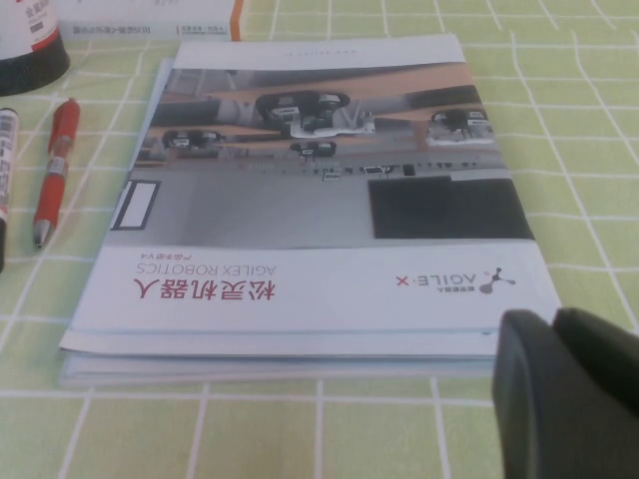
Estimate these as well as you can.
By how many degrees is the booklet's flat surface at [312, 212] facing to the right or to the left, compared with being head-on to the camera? 0 degrees
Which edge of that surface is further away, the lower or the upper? The upper edge
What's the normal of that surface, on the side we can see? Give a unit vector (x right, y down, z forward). x=0.00, y=-0.73, z=-0.68
